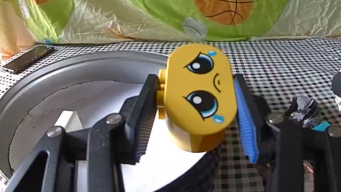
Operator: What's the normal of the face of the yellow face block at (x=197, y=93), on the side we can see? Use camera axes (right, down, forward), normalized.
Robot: x=-0.05, y=-0.48, z=-0.88
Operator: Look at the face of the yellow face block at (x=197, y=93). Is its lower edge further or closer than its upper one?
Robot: Closer
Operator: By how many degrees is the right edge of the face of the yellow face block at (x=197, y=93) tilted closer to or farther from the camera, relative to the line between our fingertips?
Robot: Farther by 2 deg
